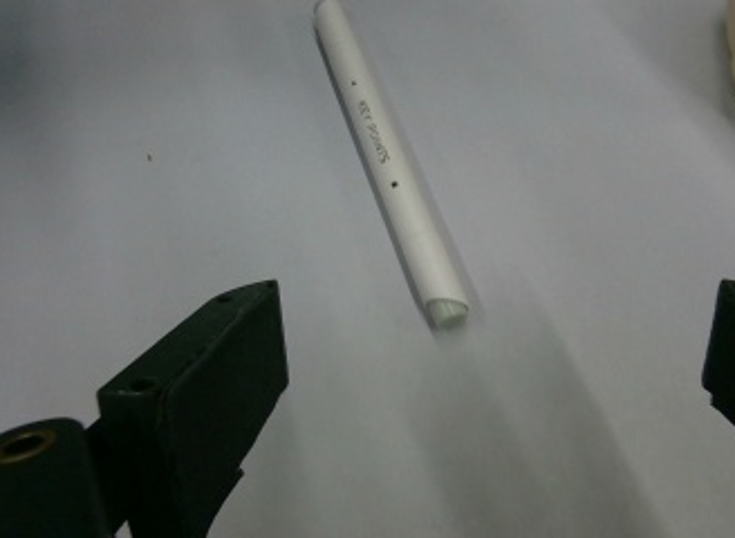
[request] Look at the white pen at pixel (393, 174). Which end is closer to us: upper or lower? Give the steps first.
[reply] Ends: lower (454, 324); upper (322, 0)
Axis, upper to lower (right, down, forward): [0.29, 0.85, -0.45]
Result: lower
